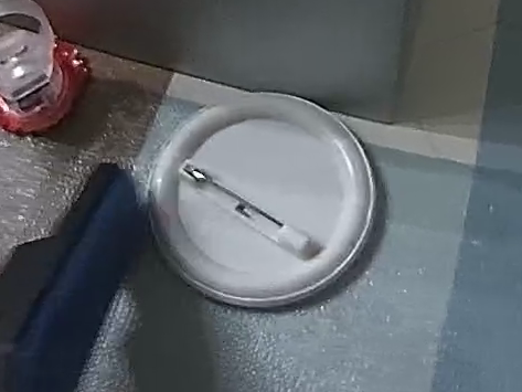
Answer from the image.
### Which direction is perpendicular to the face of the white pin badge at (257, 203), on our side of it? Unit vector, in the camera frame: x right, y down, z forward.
(-0.15, -0.34, -0.93)

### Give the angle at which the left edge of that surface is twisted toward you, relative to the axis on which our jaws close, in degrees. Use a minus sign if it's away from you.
-2

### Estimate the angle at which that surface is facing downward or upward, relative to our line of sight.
Up by 19°

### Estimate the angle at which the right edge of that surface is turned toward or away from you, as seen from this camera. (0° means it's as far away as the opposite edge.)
Toward by 9°

